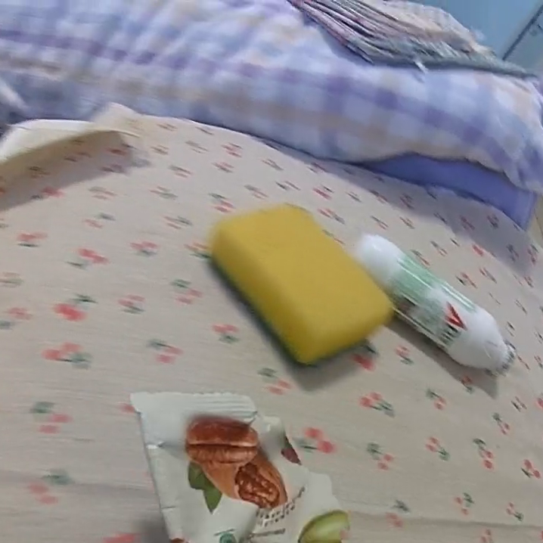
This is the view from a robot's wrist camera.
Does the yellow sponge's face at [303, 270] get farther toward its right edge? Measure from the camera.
Yes
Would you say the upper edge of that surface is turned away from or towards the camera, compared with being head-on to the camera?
Away from the camera
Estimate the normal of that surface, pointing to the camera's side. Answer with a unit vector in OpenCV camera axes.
[0.29, -0.70, -0.66]
